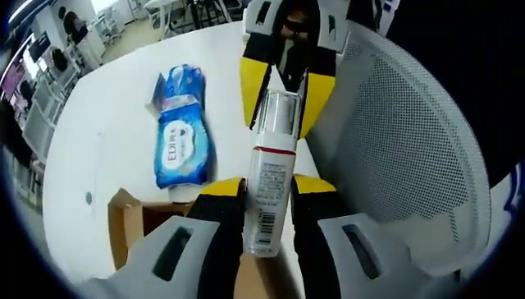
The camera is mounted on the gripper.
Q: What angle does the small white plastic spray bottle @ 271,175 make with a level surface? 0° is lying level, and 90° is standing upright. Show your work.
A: Ends: lower 257,256; upper 282,91
Axis, upper to lower (right, down, forward): [-0.15, 0.98, -0.09]
Up: [-0.07, -0.41, -0.91]
Result: 18°
